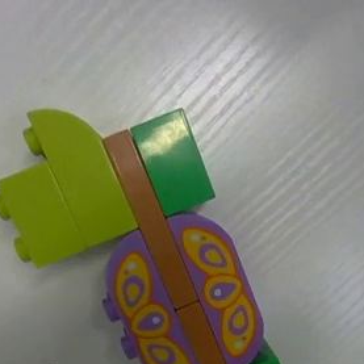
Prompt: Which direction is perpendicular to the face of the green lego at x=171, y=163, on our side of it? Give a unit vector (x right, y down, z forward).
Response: x=0.05, y=-0.06, z=-1.00

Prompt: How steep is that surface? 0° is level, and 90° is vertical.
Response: 2°

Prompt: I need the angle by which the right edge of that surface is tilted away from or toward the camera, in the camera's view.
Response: 2° away from the camera

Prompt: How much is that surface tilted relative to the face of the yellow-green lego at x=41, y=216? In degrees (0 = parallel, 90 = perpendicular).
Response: 3°

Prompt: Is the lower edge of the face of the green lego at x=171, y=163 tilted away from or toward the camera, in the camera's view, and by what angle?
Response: 5° toward the camera

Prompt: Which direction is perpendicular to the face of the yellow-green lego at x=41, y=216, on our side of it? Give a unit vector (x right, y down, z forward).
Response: x=0.02, y=-0.01, z=-1.00

